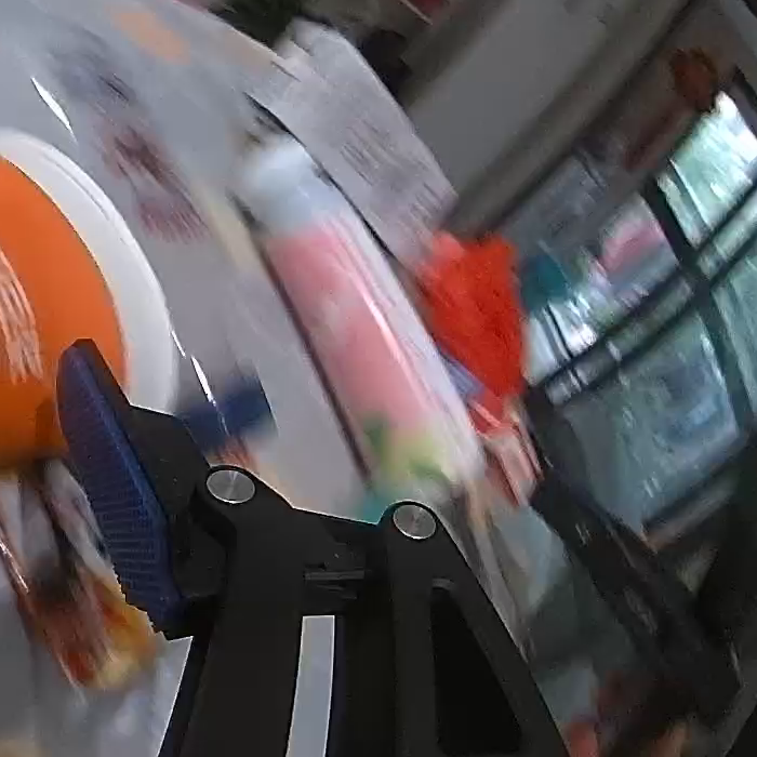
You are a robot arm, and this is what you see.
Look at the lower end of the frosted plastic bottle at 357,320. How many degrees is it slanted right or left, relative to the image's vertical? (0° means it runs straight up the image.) Right by 27 deg
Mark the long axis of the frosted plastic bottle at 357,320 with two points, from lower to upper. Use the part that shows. 436,500 and 257,147
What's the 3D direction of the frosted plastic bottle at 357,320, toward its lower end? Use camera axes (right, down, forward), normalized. x=0.48, y=0.88, z=-0.02
